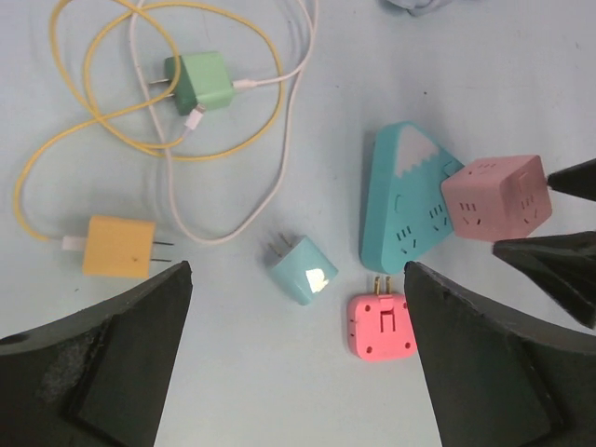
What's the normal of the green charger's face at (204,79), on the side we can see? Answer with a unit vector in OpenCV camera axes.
[0.37, -0.12, -0.92]
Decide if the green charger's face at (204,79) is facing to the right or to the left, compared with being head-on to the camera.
right
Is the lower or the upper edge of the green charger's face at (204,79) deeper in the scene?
upper
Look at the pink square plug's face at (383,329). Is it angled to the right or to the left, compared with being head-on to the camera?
right
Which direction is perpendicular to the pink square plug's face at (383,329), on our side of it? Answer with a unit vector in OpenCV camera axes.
[0.33, -0.14, -0.93]
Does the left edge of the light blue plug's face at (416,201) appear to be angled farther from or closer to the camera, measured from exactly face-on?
closer
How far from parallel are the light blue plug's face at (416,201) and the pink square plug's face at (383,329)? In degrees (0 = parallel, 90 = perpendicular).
11°
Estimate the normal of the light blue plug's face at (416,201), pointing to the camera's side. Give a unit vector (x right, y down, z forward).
[0.39, 0.04, -0.92]
